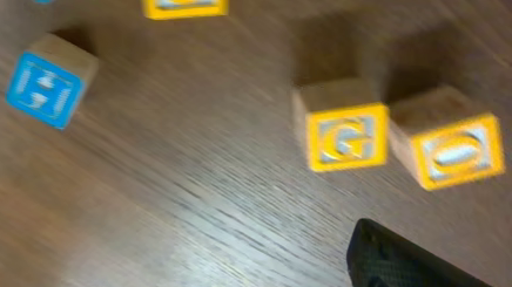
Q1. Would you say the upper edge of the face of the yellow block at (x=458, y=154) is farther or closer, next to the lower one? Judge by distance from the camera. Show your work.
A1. Normal (right, down, forward): x=0.15, y=0.51, z=-0.85
Result: Closer.

